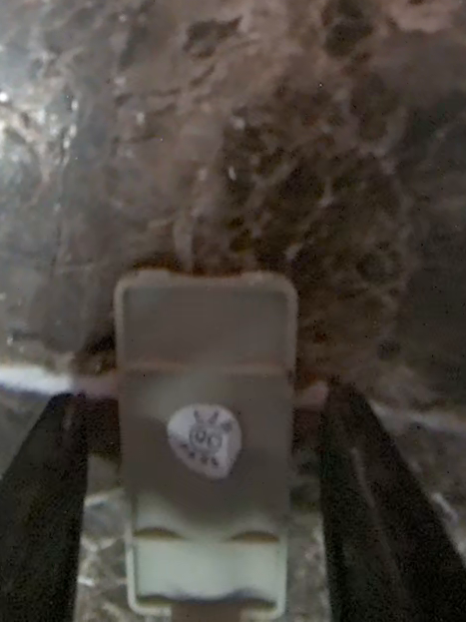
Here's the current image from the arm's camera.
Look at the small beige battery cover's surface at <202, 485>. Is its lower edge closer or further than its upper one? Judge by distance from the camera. further
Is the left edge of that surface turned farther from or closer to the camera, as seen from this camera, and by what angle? 4° farther
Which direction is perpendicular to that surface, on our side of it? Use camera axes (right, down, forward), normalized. (0.00, 0.58, -0.81)
